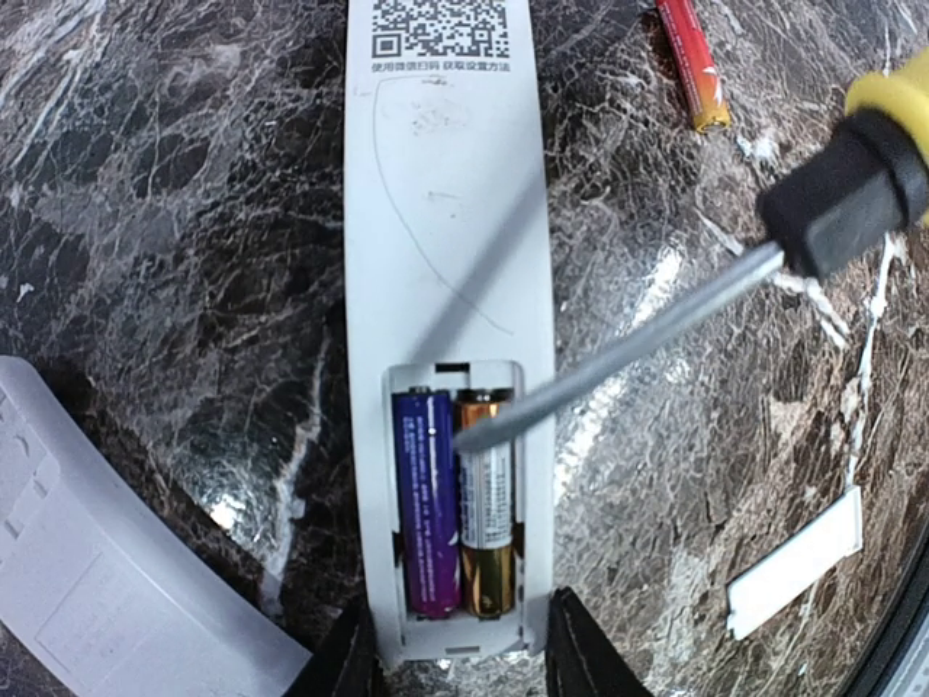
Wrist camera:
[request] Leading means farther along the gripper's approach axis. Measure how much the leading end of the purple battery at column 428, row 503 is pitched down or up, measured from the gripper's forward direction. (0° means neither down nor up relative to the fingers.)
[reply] 70 degrees up
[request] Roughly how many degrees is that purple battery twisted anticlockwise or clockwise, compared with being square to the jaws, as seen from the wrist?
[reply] 2 degrees anticlockwise
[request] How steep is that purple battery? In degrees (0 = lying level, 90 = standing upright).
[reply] 3 degrees
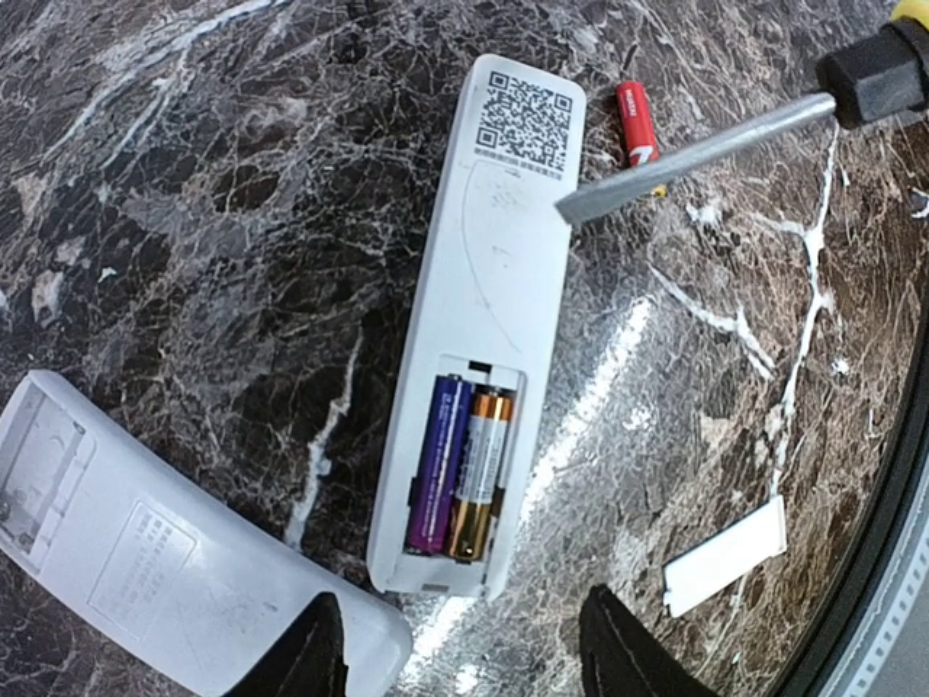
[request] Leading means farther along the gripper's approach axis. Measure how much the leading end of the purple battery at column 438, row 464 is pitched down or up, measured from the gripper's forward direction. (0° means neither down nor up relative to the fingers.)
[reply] 62 degrees up
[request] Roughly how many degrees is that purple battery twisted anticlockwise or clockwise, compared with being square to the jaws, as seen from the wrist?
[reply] 12 degrees clockwise
